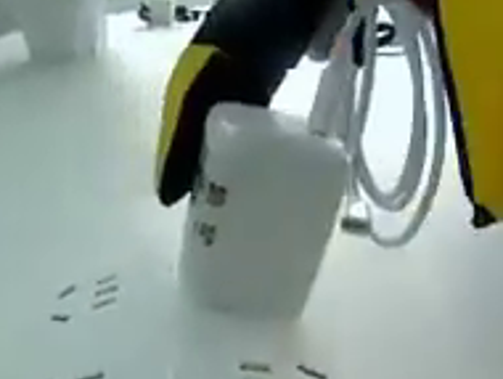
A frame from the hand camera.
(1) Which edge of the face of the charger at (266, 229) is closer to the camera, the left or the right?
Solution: Left.
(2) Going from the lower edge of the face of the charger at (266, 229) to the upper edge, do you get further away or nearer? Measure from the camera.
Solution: Nearer.
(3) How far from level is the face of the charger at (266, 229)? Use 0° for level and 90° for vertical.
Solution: 89 degrees.
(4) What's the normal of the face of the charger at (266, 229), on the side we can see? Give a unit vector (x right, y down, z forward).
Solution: [0.15, 0.37, -0.92]
